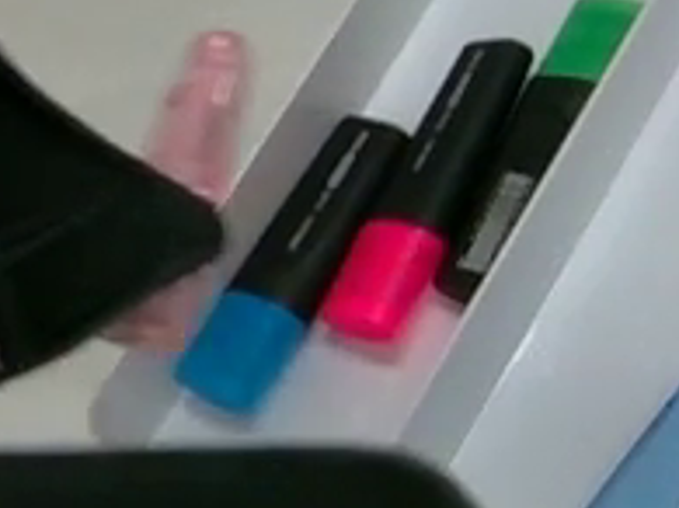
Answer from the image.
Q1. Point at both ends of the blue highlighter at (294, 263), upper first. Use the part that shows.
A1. (378, 120) and (209, 405)

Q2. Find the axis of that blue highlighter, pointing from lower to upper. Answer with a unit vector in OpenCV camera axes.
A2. [0.45, -0.80, 0.38]

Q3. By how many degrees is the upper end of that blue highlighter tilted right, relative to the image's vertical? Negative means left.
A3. 31

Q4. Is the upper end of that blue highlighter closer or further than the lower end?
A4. further

